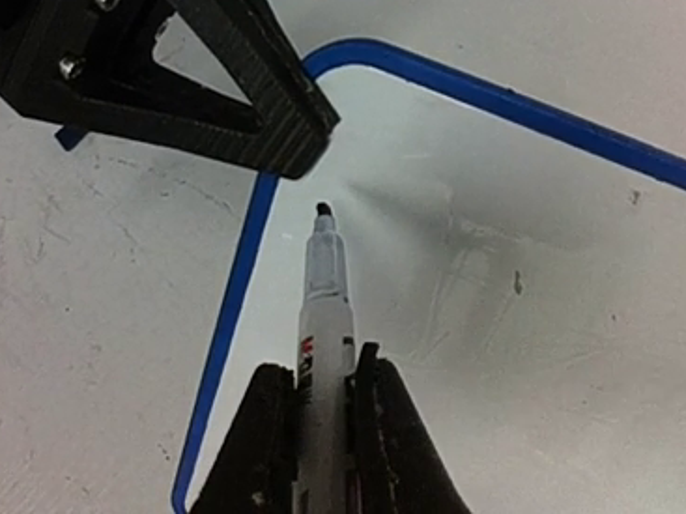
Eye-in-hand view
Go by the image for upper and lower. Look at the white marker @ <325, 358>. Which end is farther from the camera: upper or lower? The upper end
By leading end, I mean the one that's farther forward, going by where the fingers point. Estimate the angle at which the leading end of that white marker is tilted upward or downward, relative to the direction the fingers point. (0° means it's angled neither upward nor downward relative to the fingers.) Downward by 8°
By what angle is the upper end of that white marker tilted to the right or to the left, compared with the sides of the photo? 0°
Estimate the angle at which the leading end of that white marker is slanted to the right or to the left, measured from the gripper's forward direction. To the right by 1°
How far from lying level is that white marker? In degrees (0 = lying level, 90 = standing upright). 30°
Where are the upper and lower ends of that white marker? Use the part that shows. <325, 204> and <324, 513>
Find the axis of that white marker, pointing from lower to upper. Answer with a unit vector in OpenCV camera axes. (-0.02, -0.58, 0.81)
